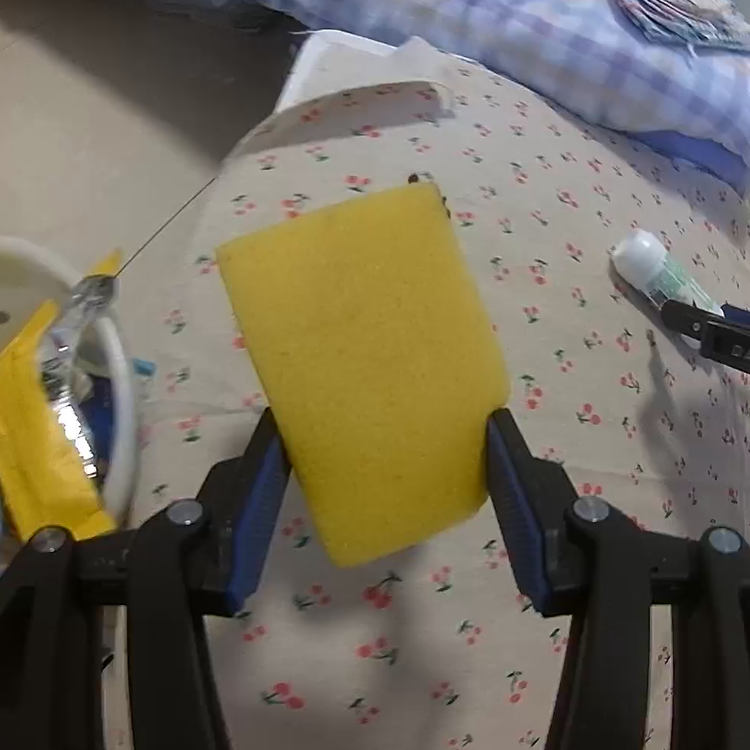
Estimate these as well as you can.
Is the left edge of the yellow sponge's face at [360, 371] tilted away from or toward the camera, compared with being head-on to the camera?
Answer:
toward
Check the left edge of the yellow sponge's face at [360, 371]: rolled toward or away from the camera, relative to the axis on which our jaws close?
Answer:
toward
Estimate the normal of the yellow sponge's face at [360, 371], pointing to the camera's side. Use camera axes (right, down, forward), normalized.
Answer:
[0.22, 0.00, -0.98]
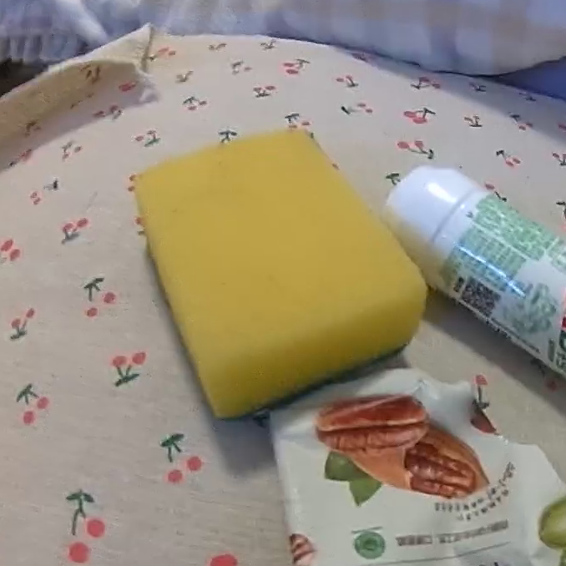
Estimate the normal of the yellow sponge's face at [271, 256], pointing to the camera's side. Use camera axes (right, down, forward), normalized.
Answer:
[-0.03, -0.64, -0.76]
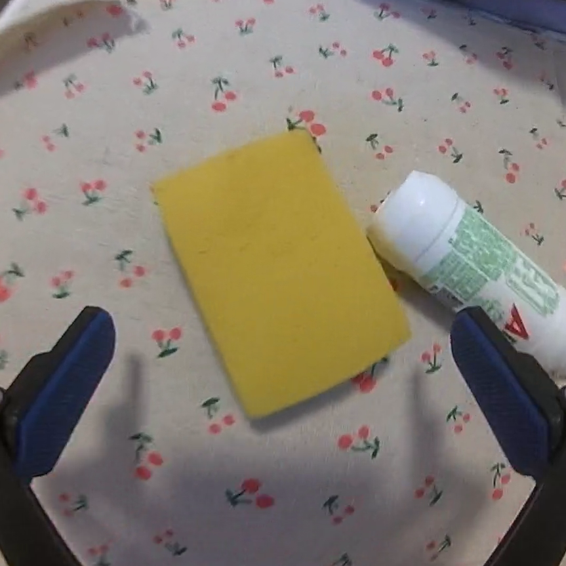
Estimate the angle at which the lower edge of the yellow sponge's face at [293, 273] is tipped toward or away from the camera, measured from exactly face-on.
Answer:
toward by 11 degrees
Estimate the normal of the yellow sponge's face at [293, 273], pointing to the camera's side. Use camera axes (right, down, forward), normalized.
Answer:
[0.09, -0.17, -0.98]
